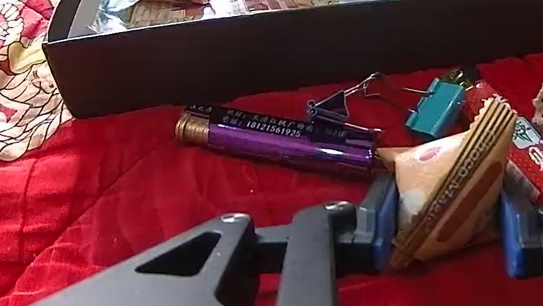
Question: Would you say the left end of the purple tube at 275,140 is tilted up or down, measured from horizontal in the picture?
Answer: up

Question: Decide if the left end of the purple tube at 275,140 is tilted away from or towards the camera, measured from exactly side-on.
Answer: away

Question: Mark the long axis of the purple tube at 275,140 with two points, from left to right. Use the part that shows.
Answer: 177,119 and 375,159

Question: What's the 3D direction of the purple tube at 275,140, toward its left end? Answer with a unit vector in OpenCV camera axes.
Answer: (-0.94, -0.18, 0.29)

